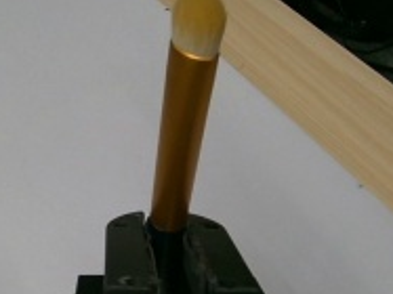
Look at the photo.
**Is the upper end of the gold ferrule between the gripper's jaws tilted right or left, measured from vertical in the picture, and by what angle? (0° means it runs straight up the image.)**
Right by 8°

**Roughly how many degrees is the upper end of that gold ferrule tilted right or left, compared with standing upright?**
Right by 5°

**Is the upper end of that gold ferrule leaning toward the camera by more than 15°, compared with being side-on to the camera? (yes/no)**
Yes

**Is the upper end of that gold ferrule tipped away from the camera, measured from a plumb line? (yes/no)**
Yes

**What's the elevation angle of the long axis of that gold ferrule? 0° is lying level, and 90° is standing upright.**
69°

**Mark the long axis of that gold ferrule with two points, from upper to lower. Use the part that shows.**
(195, 47) and (168, 231)

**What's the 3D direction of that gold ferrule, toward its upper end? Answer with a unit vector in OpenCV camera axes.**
(0.13, -0.84, -0.52)

